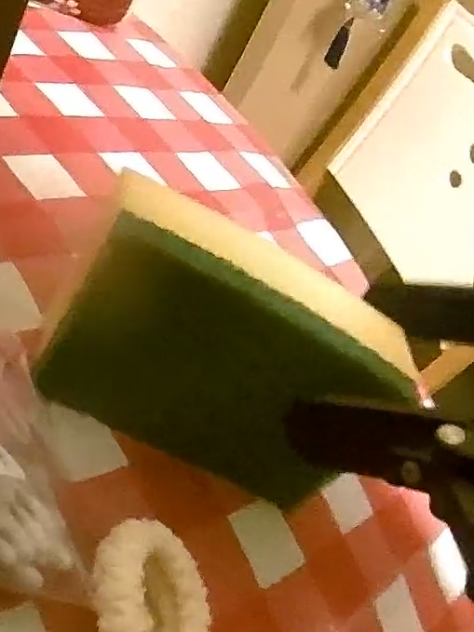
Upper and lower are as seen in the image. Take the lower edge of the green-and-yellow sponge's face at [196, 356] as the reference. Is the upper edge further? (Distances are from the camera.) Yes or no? No.
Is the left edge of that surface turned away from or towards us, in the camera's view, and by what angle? 1 degree towards.
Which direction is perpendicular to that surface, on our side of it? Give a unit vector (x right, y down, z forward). x=0.06, y=0.64, z=-0.76
